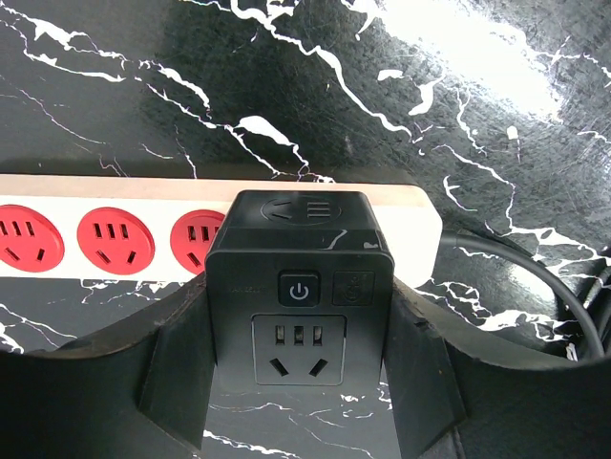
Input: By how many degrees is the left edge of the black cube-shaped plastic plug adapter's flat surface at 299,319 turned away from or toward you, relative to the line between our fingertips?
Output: 0°
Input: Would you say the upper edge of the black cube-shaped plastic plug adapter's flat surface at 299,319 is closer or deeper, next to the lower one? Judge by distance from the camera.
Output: Closer
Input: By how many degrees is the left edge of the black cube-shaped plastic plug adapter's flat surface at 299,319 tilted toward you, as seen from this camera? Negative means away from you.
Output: -1
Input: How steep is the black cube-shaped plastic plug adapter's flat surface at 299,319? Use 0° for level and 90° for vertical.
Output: 5°
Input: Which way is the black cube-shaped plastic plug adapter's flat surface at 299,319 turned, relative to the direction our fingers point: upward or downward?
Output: Upward
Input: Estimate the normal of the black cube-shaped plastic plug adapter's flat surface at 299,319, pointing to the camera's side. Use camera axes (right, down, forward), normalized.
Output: [0.00, 0.38, -0.93]
